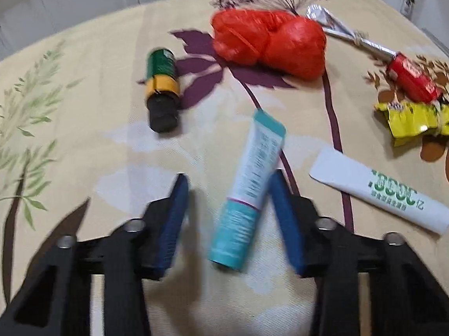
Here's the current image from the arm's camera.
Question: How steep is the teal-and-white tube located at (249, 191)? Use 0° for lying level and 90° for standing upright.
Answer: 5 degrees

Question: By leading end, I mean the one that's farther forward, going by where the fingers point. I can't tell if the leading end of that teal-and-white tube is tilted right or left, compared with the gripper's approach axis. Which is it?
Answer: right

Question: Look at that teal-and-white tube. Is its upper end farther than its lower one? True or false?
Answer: true

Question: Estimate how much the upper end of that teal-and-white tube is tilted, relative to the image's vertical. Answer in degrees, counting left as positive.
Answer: -18

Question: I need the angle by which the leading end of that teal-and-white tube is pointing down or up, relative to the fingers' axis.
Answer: 33 degrees up

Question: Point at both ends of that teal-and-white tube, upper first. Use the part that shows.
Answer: (273, 113) and (222, 267)

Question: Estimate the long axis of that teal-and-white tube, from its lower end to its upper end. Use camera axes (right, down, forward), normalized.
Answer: [0.33, -0.81, 0.48]

